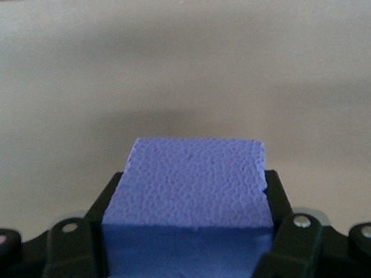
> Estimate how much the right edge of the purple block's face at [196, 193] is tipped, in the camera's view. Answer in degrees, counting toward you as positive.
5
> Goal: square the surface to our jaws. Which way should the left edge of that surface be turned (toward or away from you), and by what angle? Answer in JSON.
{"turn": "toward", "degrees": 1}
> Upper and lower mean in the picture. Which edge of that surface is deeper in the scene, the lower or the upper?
Upper.
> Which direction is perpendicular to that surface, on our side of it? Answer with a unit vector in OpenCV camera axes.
x=-0.06, y=-0.87, z=-0.48
